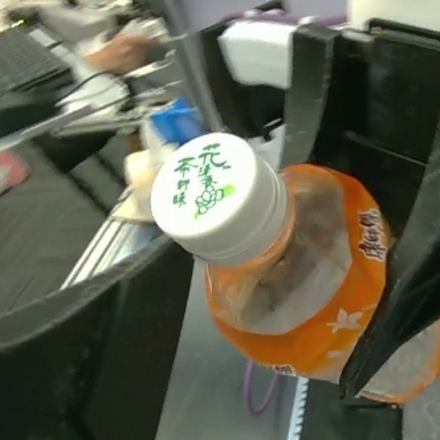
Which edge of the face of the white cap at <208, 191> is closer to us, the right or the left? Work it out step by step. Normal (right, down, forward): x=-0.47, y=-0.35, z=-0.81
Result: Right.
